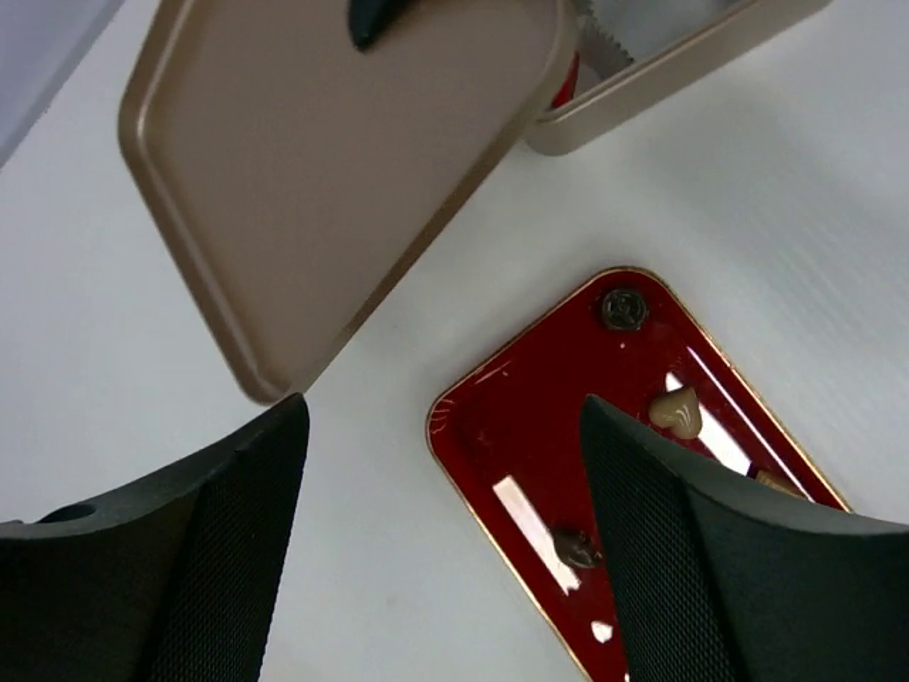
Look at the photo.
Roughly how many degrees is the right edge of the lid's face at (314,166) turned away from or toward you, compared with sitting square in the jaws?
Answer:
38° toward
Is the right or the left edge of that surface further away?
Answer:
left
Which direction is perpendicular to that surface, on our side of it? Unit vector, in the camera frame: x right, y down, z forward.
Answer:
[-0.61, 0.03, -0.79]
